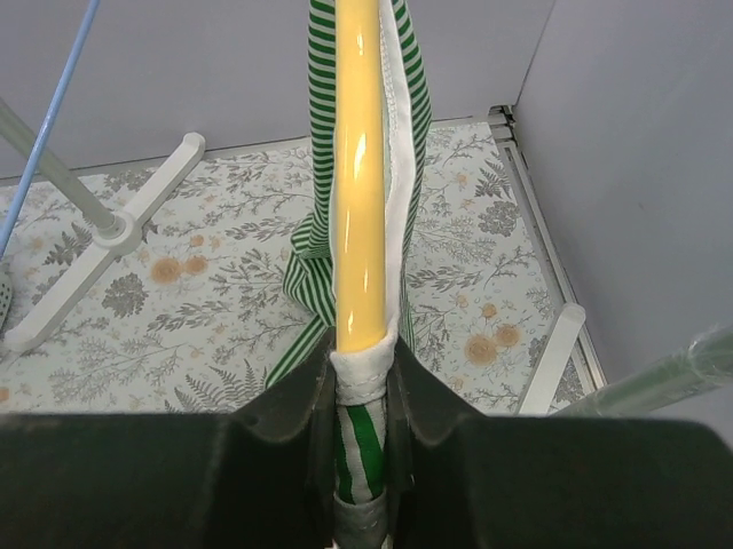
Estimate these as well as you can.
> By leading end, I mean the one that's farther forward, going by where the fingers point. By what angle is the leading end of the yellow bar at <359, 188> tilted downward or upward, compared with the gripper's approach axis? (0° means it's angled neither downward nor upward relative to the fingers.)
32° upward.
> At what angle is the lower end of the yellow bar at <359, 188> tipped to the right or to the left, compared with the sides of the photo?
1° to the right.
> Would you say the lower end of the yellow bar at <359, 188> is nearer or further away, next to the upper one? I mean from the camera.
Nearer.
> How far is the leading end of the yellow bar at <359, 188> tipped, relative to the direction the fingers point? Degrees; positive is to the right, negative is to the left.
-1
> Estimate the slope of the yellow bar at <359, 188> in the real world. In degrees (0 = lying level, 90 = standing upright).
17°.
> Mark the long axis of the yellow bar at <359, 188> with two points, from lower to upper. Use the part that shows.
<362, 351> and <357, 0>
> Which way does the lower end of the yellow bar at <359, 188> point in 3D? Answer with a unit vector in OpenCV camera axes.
x=0.02, y=0.99, z=-0.14
